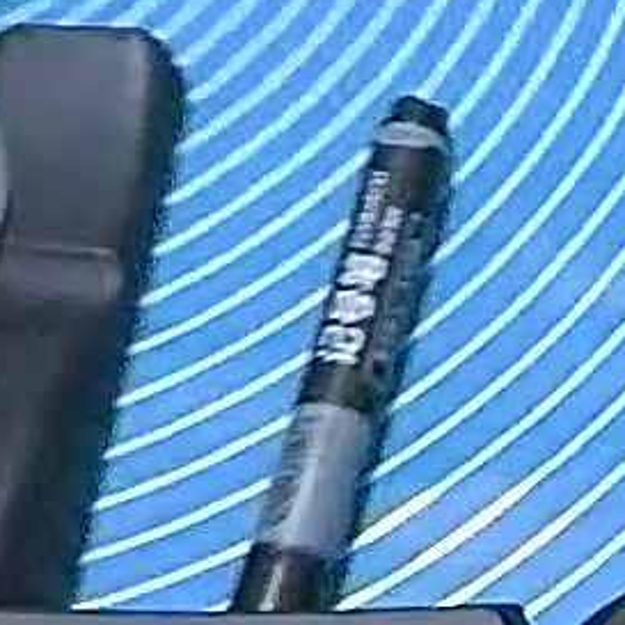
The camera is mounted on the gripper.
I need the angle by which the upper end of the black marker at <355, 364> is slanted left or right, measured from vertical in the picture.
right by 15 degrees
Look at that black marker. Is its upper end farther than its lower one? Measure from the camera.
yes
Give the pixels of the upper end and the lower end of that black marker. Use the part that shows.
<424, 103> and <282, 622>
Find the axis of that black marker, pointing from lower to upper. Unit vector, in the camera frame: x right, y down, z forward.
[0.23, -0.82, 0.52]
